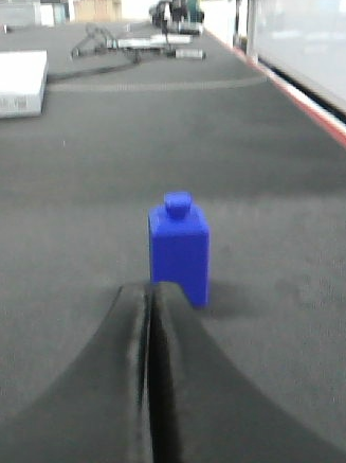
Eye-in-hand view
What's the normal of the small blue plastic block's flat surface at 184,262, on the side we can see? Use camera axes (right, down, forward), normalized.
(0.09, 0.47, -0.88)

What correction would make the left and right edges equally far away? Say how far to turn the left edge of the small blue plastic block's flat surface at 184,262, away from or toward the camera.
turn it away from the camera by 7 degrees

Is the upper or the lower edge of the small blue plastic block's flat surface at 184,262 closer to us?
upper

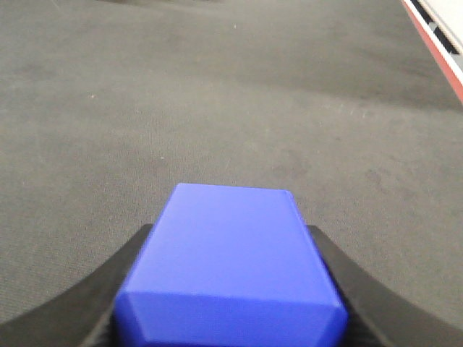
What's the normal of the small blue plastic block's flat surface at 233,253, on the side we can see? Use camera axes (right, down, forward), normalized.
(0.07, -0.92, -0.38)

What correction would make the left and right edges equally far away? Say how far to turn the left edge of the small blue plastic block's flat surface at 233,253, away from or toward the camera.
turn it away from the camera by 8 degrees

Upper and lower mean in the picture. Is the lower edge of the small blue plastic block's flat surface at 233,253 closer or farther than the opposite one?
closer

